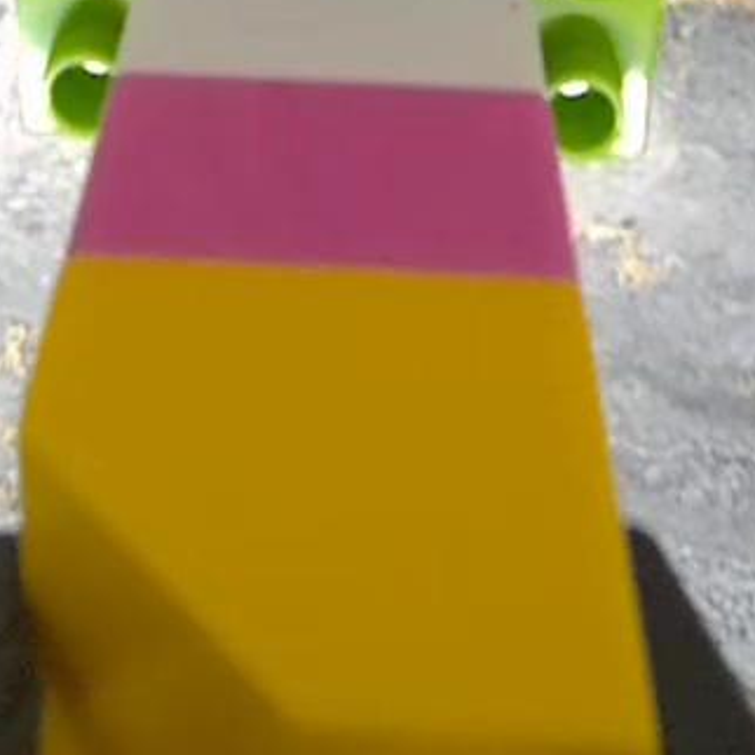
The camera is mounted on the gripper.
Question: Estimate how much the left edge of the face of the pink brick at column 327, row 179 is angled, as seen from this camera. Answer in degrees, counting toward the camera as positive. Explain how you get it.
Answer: Normal (right, down, forward): (0.06, -0.73, -0.68)
Result: 4

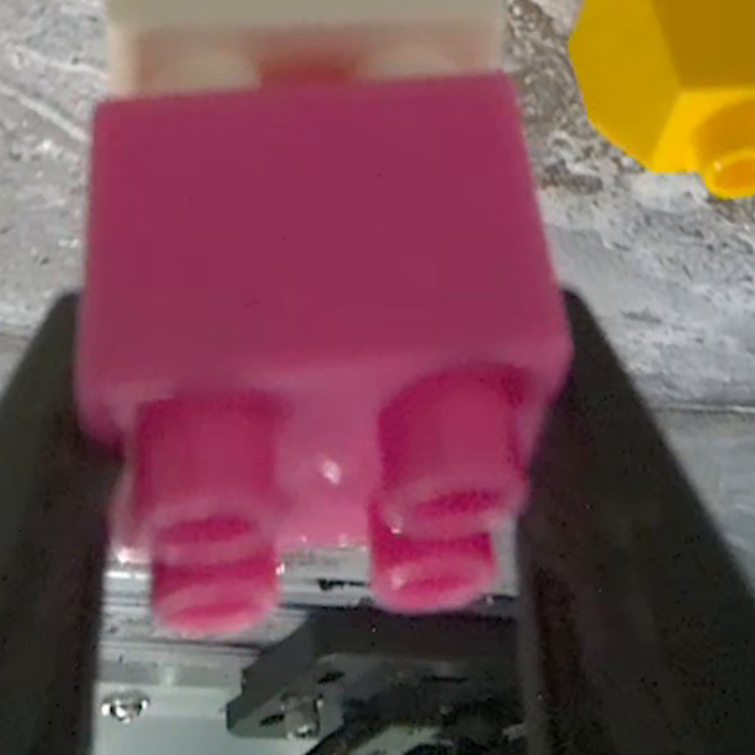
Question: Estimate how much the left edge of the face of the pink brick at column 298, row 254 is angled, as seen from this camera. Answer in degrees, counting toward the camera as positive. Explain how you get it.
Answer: Normal (right, down, forward): (0.10, -0.32, -0.94)
Result: 3

